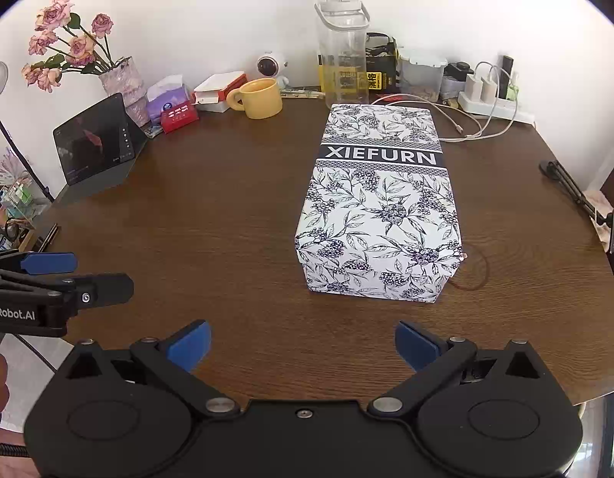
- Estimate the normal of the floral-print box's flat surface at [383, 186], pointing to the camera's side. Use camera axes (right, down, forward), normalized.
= [-0.13, -0.61, -0.78]
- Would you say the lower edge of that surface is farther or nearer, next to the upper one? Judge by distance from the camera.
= Nearer.
